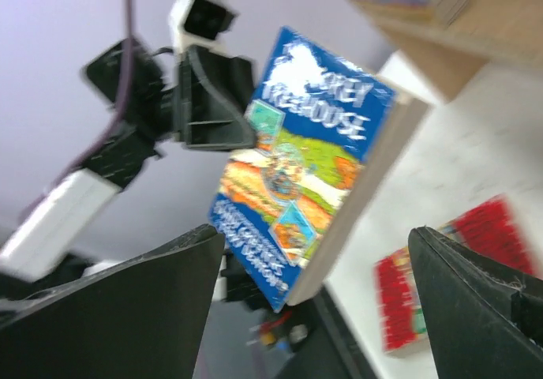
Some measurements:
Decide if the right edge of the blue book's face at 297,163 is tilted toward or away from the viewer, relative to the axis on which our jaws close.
toward
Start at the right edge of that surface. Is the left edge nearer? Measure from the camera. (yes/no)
no
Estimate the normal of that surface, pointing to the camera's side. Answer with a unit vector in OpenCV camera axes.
x=-0.73, y=0.02, z=-0.68
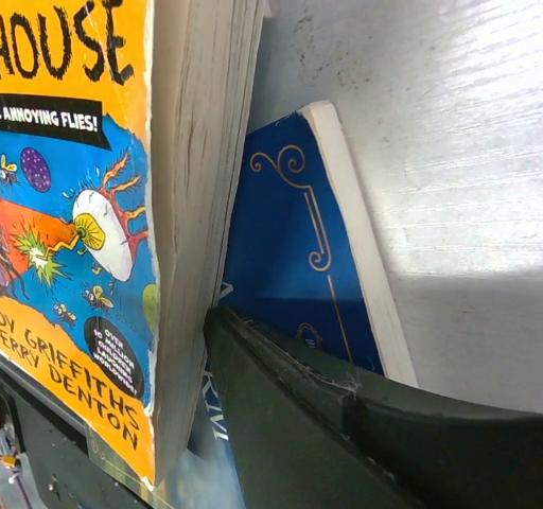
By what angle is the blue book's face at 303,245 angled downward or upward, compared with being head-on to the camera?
down by 15°
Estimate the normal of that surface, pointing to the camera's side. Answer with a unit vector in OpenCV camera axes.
x=-0.58, y=0.24, z=-0.78
